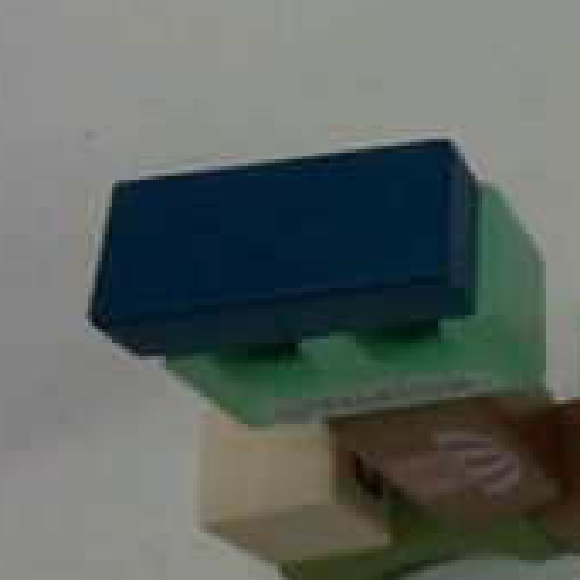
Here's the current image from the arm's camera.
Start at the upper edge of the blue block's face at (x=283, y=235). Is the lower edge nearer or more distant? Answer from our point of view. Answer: Nearer
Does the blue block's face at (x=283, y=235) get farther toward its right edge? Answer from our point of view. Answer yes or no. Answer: No
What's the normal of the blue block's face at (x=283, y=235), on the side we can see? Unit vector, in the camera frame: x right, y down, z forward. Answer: x=-0.44, y=-0.40, z=-0.81
